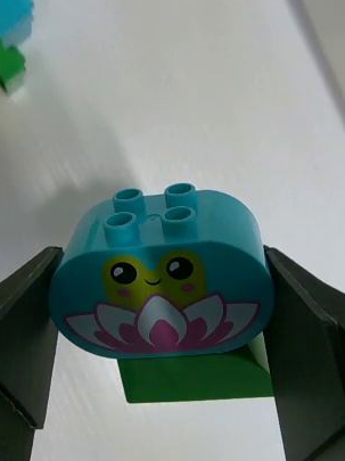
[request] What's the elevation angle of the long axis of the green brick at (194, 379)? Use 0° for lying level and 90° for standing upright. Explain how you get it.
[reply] Ends: left (118, 384); right (271, 373)
Axis, right to left (right, down, forward): (-0.99, 0.11, 0.12)
Up: (0.32, 0.09, -0.94)
Result: 25°
